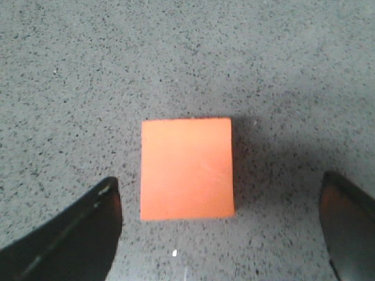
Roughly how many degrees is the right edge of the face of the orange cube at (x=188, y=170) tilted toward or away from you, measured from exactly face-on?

Toward me by 1°

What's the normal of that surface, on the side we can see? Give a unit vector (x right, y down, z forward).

x=-0.03, y=-0.20, z=-0.98

